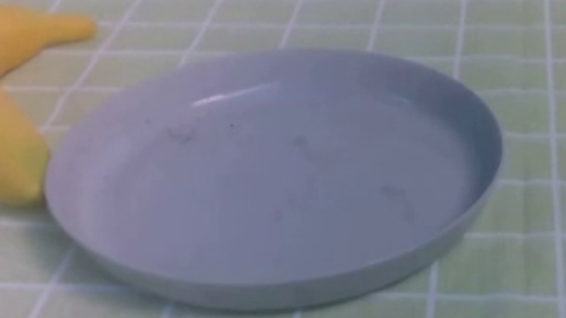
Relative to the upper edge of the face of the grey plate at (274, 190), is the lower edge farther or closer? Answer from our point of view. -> Closer.
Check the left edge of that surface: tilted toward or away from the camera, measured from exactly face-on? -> Away.
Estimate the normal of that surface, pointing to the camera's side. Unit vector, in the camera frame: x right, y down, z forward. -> [-0.09, -0.84, -0.54]
